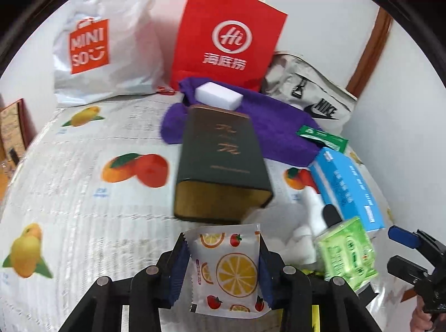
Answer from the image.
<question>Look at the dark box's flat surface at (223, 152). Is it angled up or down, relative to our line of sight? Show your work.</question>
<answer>Normal (right, down, forward): [0.26, -0.68, -0.69]
Result: up</answer>
